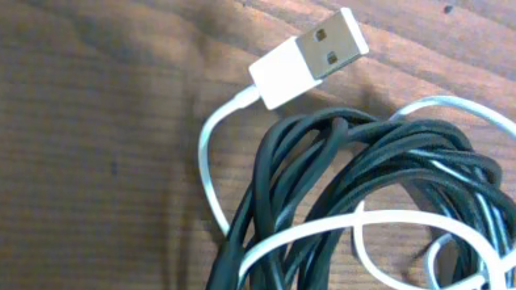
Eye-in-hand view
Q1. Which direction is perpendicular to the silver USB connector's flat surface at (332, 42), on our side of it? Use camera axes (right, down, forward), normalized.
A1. [-0.37, 0.36, -0.86]

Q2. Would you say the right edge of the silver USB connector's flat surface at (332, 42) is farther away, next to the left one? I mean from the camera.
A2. no

